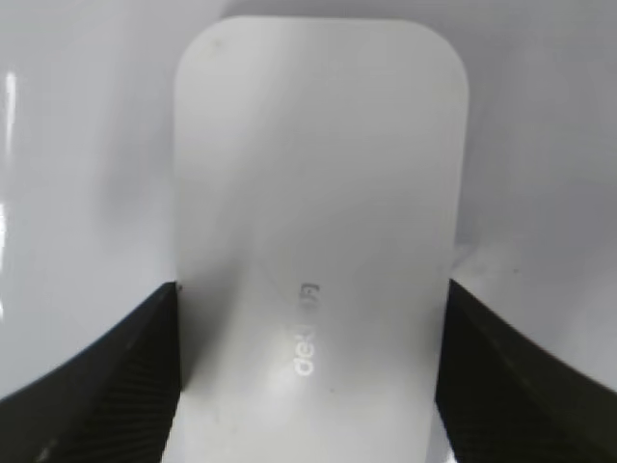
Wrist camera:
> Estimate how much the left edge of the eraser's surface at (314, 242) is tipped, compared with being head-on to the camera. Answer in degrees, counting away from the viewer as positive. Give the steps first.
Normal (right, down, forward): x=-0.07, y=0.24, z=-0.97
Result: 4
